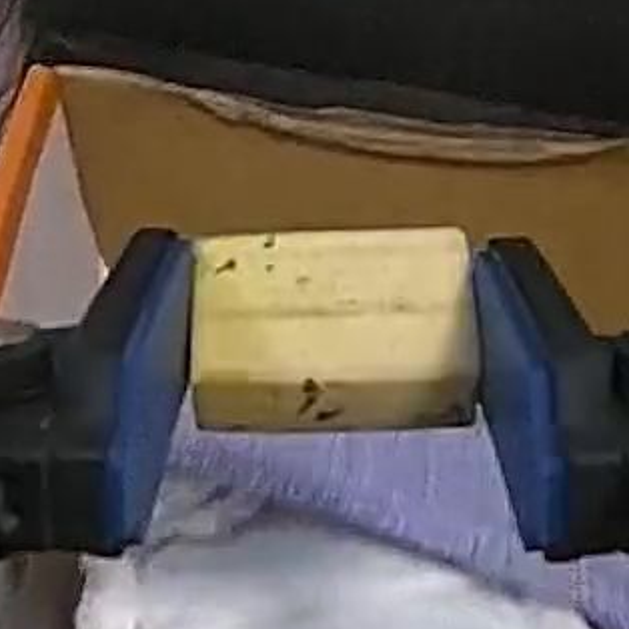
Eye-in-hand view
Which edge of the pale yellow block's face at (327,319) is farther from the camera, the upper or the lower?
The upper edge.
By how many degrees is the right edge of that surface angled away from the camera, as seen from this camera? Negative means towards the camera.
-3
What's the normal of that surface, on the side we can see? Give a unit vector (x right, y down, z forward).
x=-0.05, y=-0.68, z=-0.73
